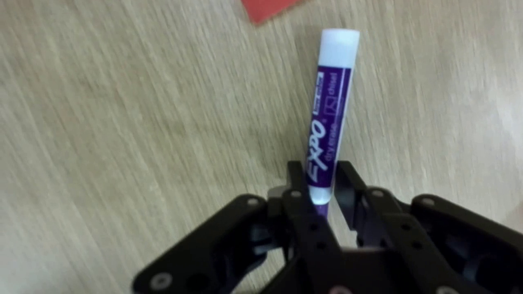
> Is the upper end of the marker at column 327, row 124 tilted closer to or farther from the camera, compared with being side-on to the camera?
Closer.
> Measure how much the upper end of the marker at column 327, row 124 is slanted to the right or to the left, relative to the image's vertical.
8 degrees right.
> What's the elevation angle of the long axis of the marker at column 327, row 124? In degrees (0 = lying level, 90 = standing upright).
3 degrees.
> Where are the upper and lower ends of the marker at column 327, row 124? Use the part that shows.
column 340, row 28 and column 315, row 214
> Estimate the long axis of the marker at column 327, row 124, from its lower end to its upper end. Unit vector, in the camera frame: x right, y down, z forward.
x=0.05, y=-0.94, z=-0.34
